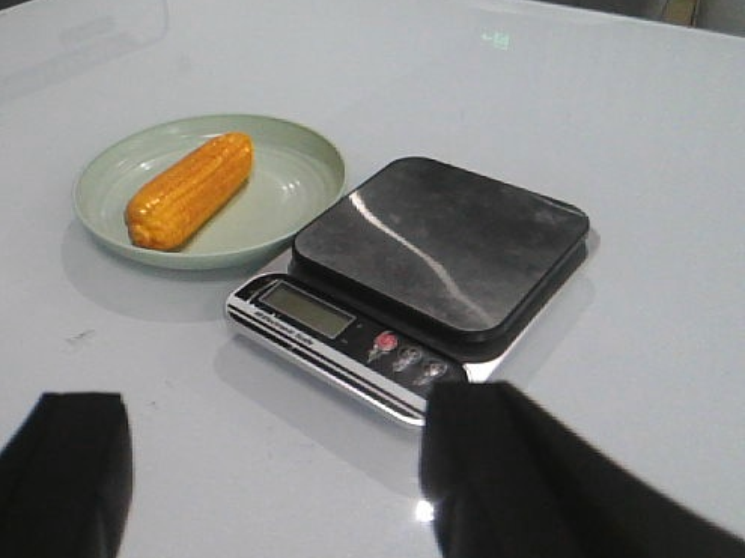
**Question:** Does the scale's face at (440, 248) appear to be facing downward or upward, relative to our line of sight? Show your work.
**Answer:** Normal (right, down, forward): (0.03, -0.77, -0.64)
Result: up

